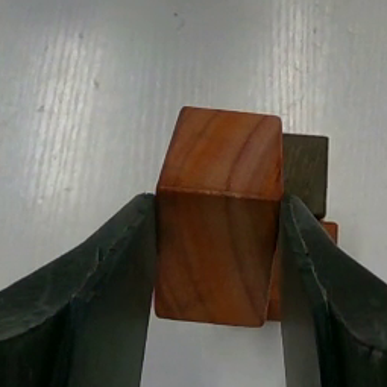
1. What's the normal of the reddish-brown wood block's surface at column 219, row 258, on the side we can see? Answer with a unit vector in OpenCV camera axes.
x=-0.11, y=0.55, z=-0.83
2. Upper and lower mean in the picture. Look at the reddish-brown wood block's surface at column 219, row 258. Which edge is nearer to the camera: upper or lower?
the upper edge
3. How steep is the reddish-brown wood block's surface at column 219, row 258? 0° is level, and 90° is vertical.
43 deg
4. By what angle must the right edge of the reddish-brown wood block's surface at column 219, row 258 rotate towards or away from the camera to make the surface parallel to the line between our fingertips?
turn it away from the camera by 2 deg
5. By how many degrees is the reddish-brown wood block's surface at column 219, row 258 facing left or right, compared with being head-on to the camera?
left by 5 deg
